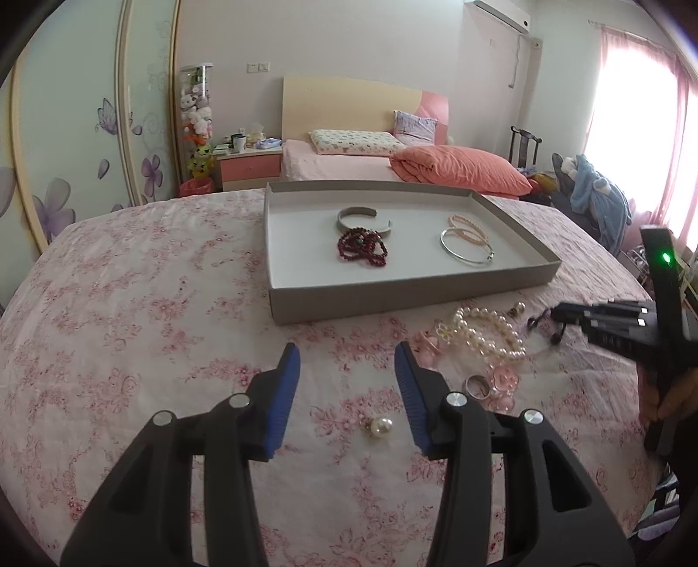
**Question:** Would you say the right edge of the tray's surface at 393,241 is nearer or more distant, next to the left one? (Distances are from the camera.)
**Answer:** More distant.

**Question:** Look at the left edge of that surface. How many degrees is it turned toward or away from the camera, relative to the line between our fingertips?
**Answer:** Toward by 5°.

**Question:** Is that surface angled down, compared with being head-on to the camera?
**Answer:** No.

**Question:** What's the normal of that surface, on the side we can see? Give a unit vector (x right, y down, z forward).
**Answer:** [0.10, -0.74, -0.67]

